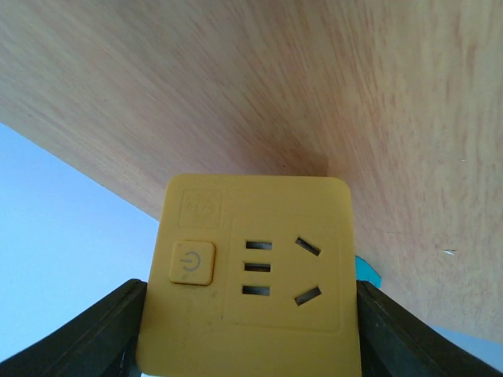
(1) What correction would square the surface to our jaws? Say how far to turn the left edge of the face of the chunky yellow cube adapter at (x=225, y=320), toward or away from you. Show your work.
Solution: Normal (right, down, forward): x=-0.06, y=-0.40, z=-0.92
Line between the fingertips: x=1.00, y=0.01, z=0.00
Result: turn it 4° toward me
